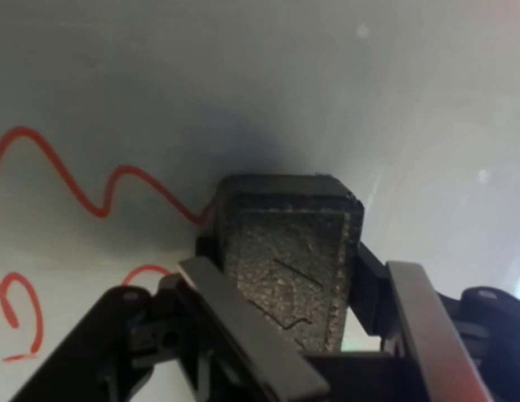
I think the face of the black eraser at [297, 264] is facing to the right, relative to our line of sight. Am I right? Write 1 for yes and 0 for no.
1
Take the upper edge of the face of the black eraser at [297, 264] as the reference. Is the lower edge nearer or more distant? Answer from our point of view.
more distant
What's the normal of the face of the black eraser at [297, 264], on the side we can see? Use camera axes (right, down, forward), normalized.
[0.20, 0.30, -0.93]
